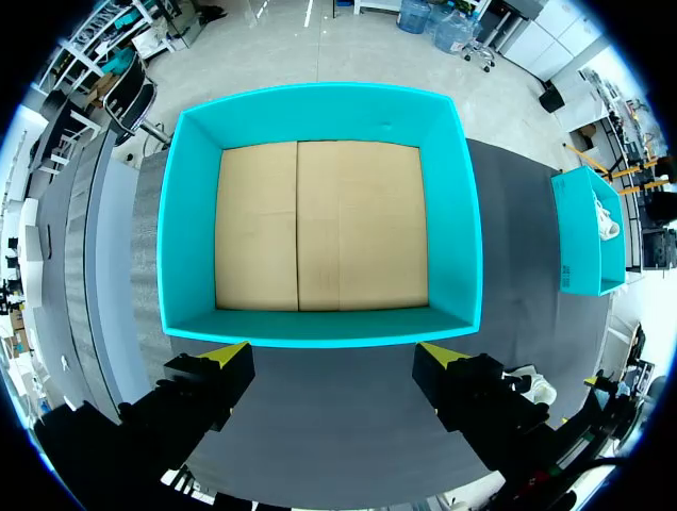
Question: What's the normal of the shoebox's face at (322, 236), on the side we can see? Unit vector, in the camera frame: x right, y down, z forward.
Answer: (0.04, -0.03, -1.00)

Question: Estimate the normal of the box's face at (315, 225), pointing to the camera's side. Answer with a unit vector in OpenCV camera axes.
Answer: (0.04, -0.03, -1.00)

